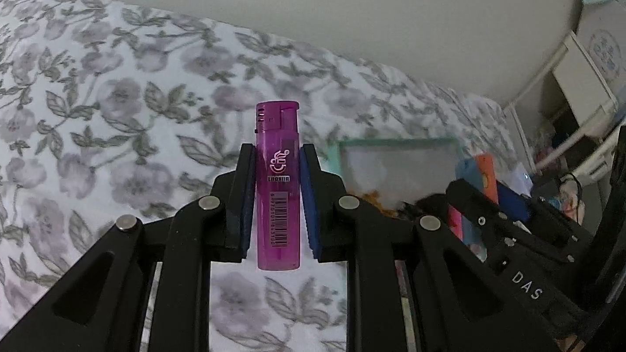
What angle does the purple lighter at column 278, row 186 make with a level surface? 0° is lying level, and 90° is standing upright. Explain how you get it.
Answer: Ends: lower column 280, row 271; upper column 275, row 101
Axis, upper to lower (right, down, forward): [0.03, 0.99, 0.16]
Up: [0.34, -0.33, -0.88]
Result: 27°.
